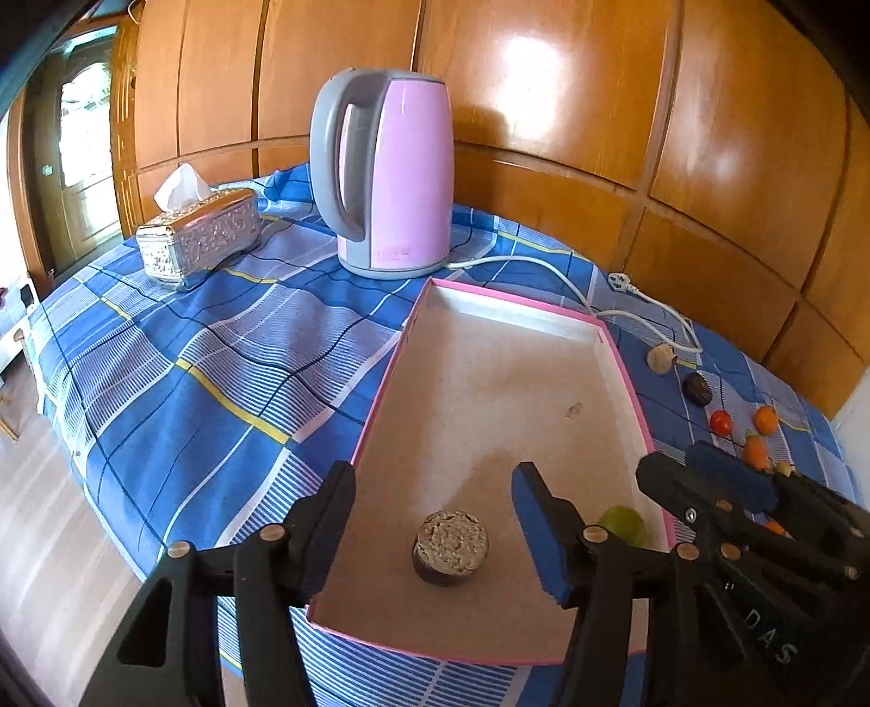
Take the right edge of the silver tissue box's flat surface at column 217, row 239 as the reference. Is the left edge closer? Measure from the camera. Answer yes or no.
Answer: yes
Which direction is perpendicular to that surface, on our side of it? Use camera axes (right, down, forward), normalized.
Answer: [0.94, 0.27, -0.19]
